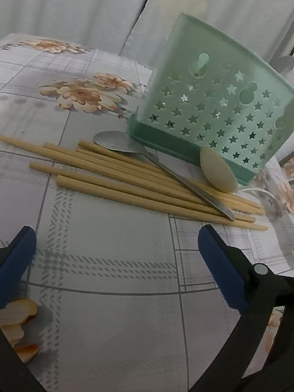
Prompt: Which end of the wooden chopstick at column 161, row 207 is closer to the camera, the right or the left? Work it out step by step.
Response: Ends: right column 267, row 230; left column 55, row 179
Axis, left to right (right, down, forward): (0.91, 0.24, 0.34)
Result: left

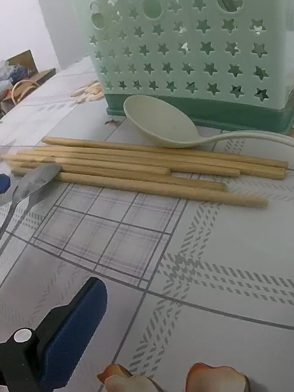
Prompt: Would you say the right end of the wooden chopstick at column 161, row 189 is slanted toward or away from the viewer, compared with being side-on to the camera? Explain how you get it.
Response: Ends: right column 267, row 204; left column 56, row 175
Axis, left to right (right, down, forward): (0.86, 0.13, -0.49)
Result: toward

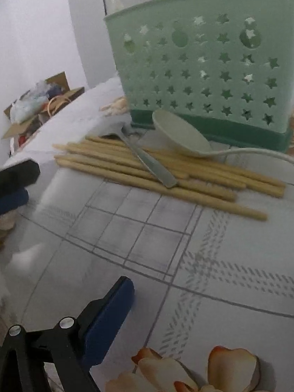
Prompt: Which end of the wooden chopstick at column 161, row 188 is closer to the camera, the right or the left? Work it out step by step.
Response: Ends: right column 267, row 218; left column 56, row 161
Axis, left to right (right, down, forward): (0.79, 0.24, -0.56)
Result: right

